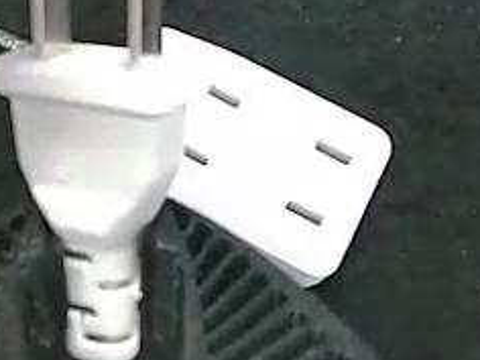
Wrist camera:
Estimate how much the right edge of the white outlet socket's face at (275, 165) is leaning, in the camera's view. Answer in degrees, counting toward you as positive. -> -8
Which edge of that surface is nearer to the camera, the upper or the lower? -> The lower edge
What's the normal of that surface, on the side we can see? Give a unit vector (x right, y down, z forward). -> [0.09, -0.21, -0.97]
